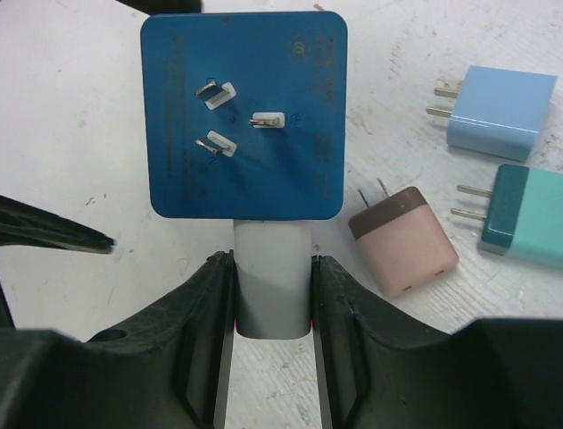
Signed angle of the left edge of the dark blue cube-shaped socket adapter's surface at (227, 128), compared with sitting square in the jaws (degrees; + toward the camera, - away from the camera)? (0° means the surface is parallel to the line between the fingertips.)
-4
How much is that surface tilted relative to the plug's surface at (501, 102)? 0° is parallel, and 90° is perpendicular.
34°
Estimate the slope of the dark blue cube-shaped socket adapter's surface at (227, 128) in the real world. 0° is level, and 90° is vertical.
33°
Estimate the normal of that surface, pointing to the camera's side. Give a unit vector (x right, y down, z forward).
x=-0.06, y=0.18, z=-0.98
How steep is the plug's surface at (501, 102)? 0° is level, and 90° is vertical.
1°
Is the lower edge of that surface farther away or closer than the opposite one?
Closer
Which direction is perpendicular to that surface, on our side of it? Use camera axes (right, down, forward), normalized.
x=-0.35, y=-0.32, z=-0.88
